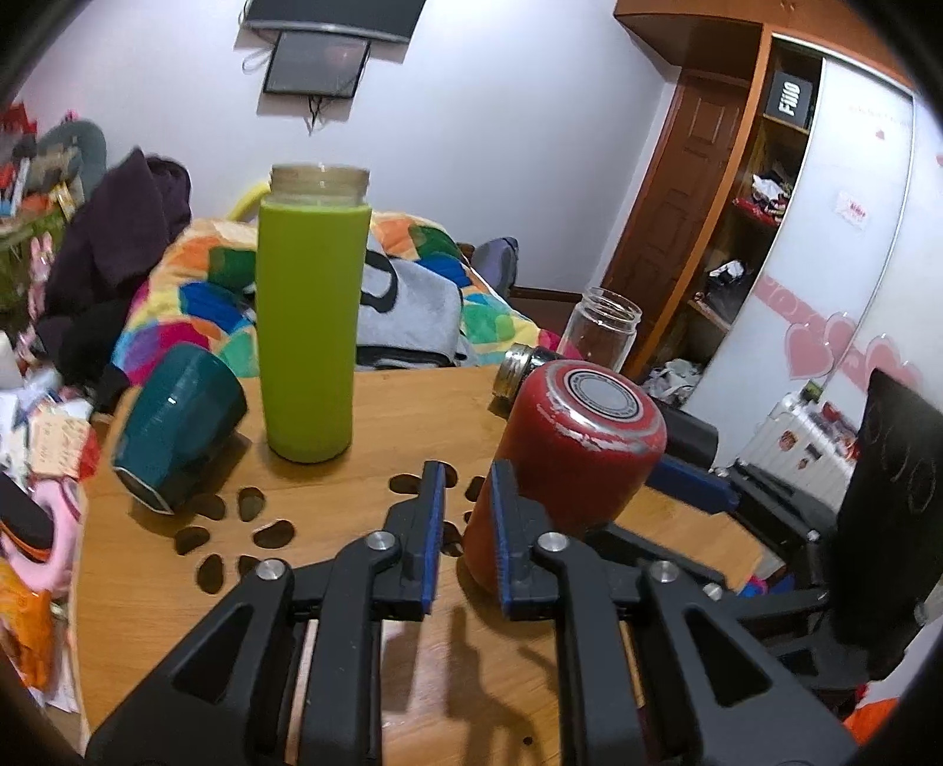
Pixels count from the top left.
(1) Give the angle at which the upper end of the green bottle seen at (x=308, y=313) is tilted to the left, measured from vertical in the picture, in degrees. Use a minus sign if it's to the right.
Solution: -3
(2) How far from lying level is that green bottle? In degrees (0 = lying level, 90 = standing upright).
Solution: 89 degrees
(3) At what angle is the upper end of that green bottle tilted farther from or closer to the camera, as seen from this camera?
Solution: 28 degrees closer to the camera
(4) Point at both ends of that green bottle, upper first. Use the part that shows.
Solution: (x=324, y=165) and (x=311, y=462)
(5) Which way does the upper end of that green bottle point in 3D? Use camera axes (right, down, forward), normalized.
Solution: [0.23, -0.83, -0.51]
